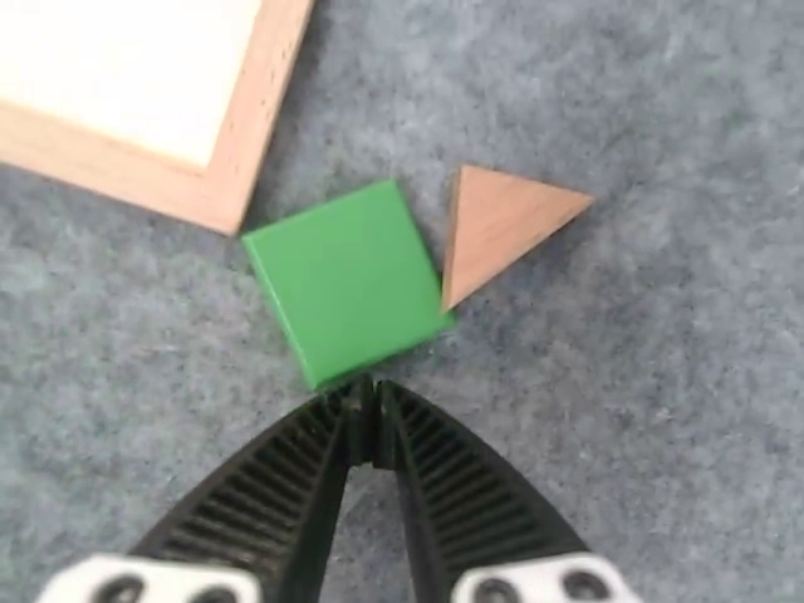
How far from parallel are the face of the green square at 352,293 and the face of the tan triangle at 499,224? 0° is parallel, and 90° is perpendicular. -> 2°.
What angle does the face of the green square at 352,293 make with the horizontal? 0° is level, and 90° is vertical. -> 2°.
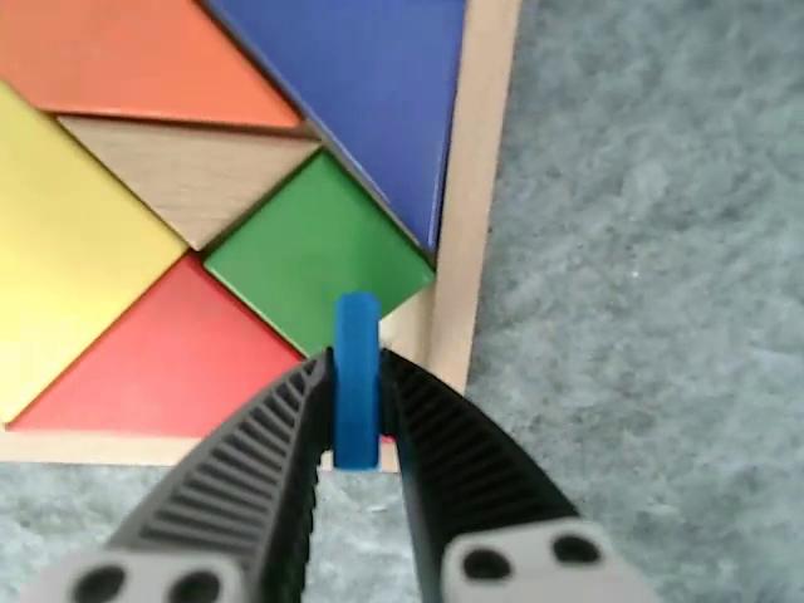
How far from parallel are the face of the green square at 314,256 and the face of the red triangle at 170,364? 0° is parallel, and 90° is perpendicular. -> 4°.
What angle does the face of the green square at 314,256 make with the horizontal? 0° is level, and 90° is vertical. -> 4°.
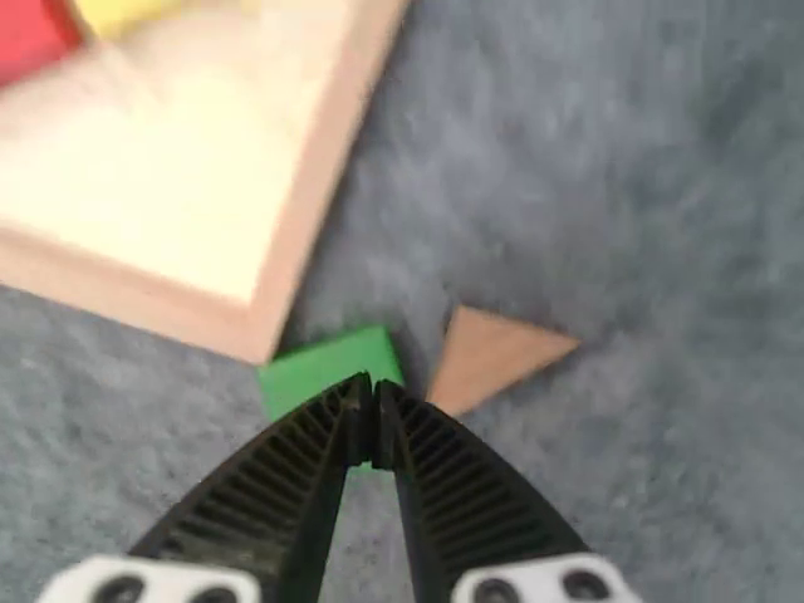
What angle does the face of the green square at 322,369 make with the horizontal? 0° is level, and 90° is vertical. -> 5°.
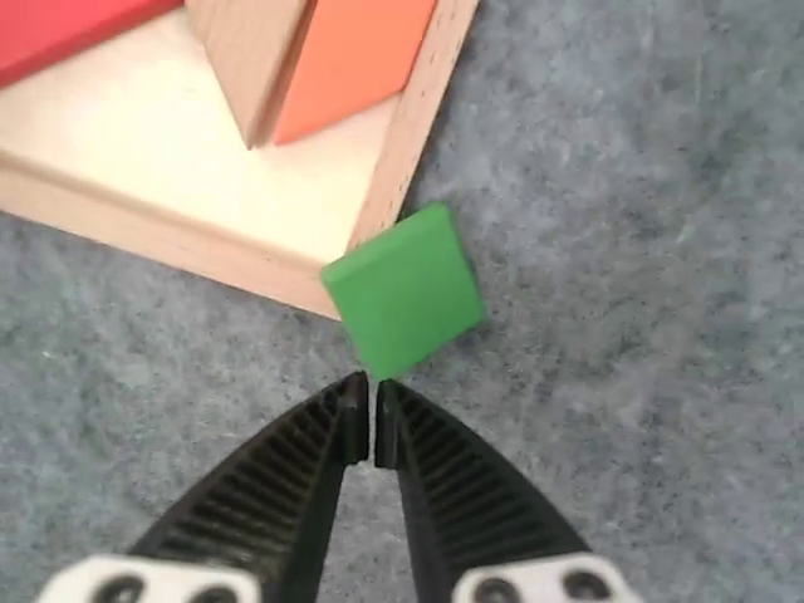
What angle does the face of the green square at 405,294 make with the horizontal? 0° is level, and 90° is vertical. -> 10°.
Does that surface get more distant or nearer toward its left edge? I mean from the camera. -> Nearer.
